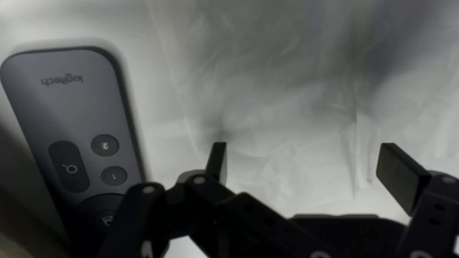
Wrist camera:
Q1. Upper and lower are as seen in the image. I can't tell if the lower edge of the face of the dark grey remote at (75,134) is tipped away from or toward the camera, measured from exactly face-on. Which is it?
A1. Away.

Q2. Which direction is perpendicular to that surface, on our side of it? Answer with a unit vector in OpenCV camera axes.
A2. (0.22, 0.43, -0.87)

